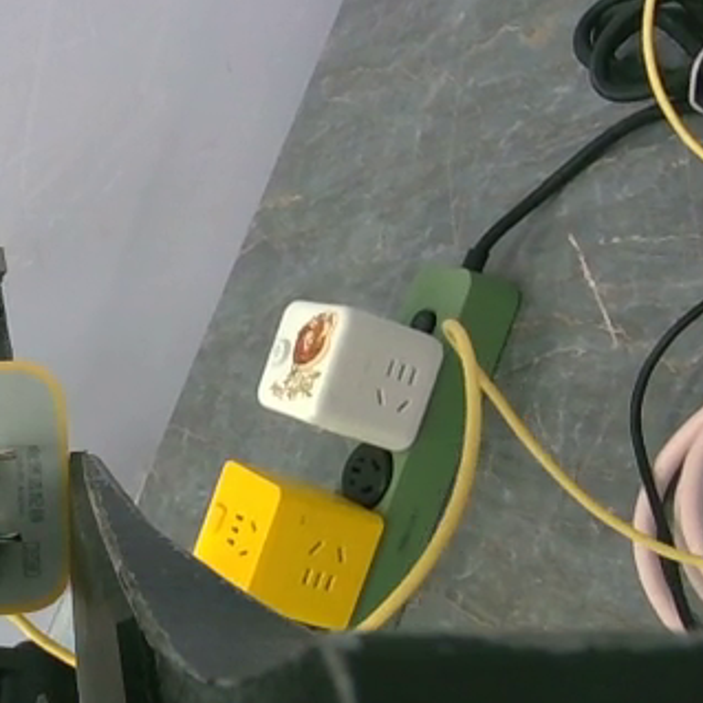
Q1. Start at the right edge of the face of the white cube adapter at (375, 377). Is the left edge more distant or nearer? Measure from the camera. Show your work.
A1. Normal (right, down, forward): (0.55, 0.12, -0.83)
Result: nearer

